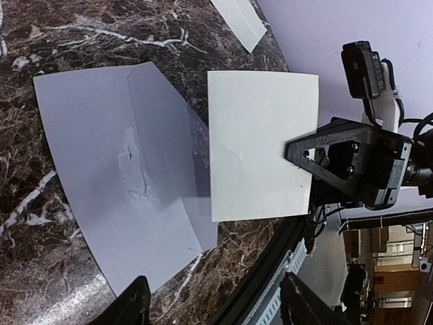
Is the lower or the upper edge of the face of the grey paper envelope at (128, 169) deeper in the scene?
upper

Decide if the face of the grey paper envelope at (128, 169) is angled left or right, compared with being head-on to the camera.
right

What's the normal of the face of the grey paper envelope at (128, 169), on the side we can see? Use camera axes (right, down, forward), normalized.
[0.74, -0.17, -0.65]

